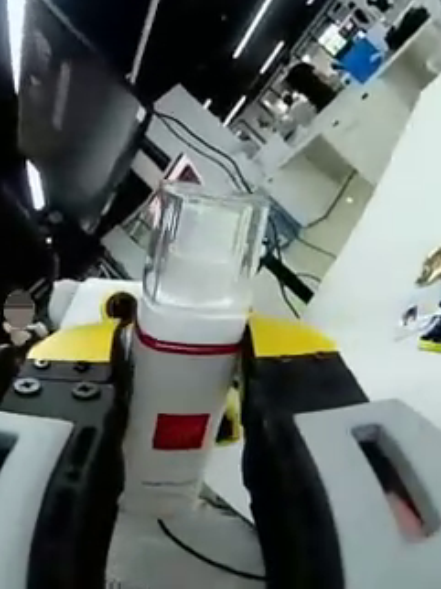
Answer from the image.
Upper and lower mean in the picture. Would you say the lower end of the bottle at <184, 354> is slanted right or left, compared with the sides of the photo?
left
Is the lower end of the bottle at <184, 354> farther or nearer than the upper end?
farther
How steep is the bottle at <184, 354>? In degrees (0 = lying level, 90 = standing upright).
36°
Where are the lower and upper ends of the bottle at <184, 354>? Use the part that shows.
<154, 516> and <210, 187>
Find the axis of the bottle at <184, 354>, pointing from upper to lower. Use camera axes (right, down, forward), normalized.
[-0.15, 0.94, 0.31]
